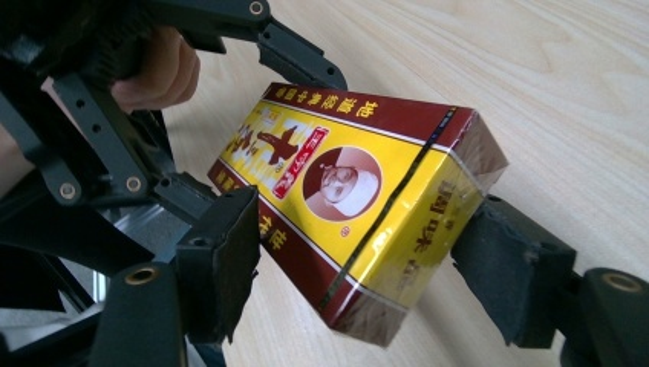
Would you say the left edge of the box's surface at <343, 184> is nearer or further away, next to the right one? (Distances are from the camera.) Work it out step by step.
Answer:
Normal (right, down, forward): [-0.66, -0.44, -0.61]
Result: Further away.
